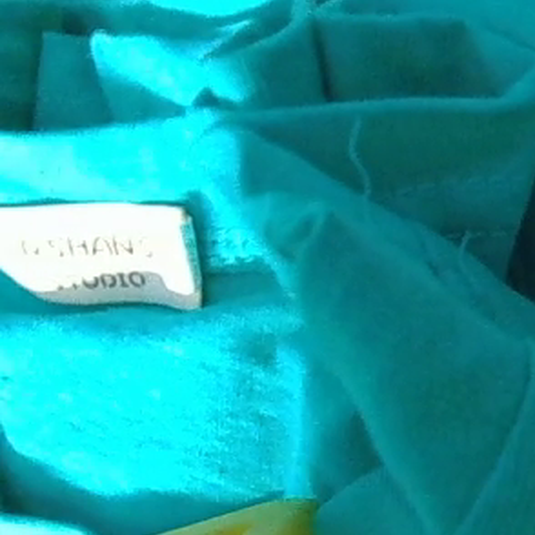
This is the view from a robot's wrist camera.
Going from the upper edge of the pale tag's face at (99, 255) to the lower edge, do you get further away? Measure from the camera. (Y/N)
Y
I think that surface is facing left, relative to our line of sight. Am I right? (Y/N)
Y
